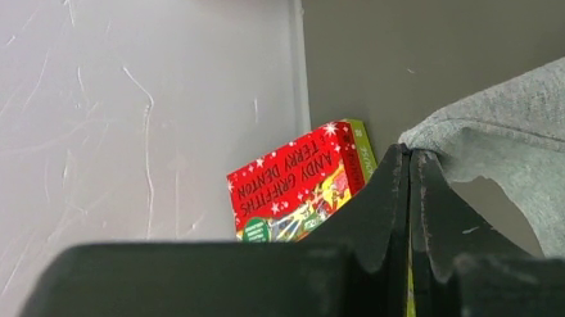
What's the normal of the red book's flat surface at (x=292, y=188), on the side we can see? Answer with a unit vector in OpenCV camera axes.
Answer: x=-0.72, y=0.00, z=-0.69
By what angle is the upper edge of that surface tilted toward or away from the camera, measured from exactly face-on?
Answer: 4 degrees toward
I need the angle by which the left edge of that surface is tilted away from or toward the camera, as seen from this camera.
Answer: 45 degrees away
